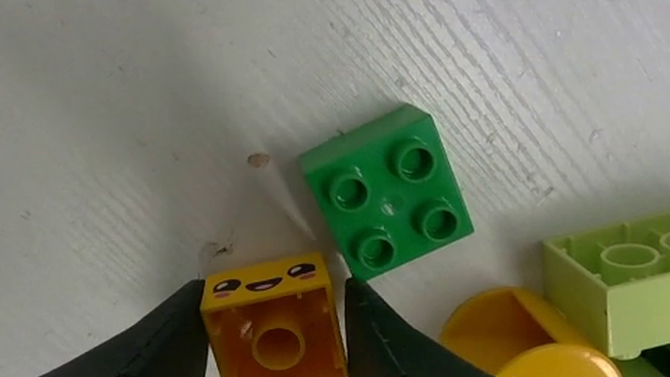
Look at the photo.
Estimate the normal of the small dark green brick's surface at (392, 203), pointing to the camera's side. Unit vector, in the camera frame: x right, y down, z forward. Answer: [0.09, 0.25, -0.97]
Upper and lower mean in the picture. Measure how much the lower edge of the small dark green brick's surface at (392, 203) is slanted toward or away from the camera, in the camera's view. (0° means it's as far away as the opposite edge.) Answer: away from the camera by 16°
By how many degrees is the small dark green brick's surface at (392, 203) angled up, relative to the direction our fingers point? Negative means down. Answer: 32
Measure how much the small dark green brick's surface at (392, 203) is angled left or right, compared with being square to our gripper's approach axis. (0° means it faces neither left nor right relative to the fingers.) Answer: right by 2°
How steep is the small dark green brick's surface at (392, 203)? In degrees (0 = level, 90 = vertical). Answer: 3°
